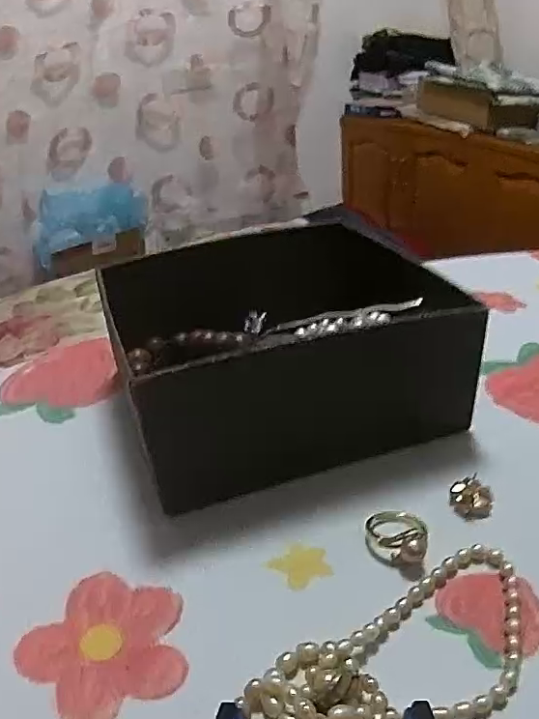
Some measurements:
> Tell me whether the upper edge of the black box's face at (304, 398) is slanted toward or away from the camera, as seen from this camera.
toward
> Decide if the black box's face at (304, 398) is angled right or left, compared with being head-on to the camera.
right
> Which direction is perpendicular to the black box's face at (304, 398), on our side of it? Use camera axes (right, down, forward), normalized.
(0.33, 0.43, -0.84)
